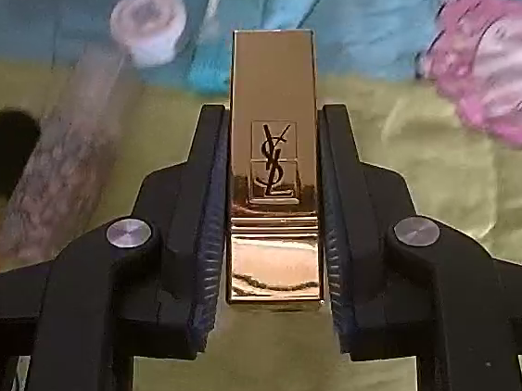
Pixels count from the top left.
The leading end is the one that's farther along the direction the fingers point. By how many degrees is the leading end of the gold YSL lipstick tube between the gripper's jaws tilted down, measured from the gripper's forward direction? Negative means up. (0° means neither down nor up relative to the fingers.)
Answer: -37
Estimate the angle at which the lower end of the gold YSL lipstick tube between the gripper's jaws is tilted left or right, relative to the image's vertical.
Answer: Right by 2 degrees.
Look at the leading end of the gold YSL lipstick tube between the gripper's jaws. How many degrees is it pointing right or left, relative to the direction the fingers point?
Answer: Left by 2 degrees.
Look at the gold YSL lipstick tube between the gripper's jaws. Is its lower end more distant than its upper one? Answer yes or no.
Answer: No.
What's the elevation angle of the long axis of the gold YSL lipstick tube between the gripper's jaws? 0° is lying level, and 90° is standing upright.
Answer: 7 degrees.
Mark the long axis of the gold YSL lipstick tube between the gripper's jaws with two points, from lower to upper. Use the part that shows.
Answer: (279, 308) and (271, 30)
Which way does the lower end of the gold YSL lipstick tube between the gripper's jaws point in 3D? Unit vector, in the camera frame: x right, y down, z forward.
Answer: x=0.02, y=0.96, z=-0.28
